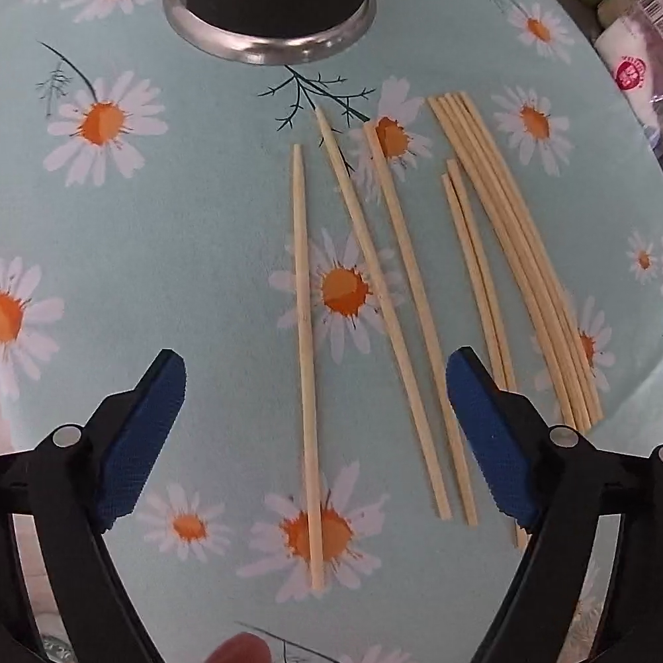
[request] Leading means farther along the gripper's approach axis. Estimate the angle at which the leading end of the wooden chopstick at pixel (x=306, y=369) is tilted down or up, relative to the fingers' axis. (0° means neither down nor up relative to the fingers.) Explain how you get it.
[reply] Ends: upper (x=297, y=144); lower (x=319, y=590)
Axis, lower to upper (right, down, forward): x=-0.05, y=-1.00, z=0.03
Fingers: x=-0.03, y=-0.45, z=0.89
Result: Up by 61 degrees
